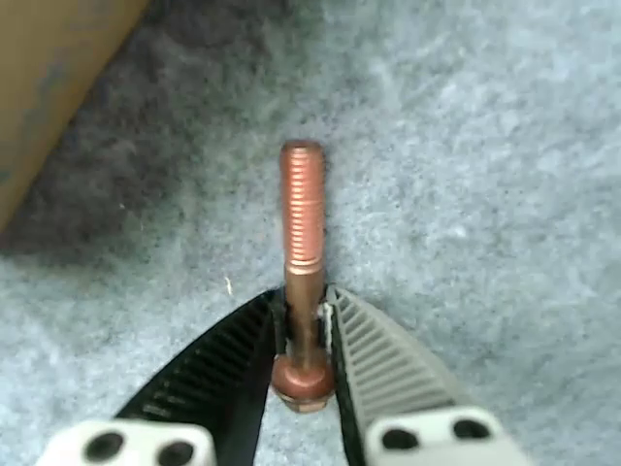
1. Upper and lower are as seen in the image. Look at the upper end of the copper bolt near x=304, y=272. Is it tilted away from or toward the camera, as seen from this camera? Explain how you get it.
Ends: upper x=304, y=141; lower x=303, y=412
Axis, lower to upper (right, down, forward): [0.01, -0.90, -0.44]
Result: toward
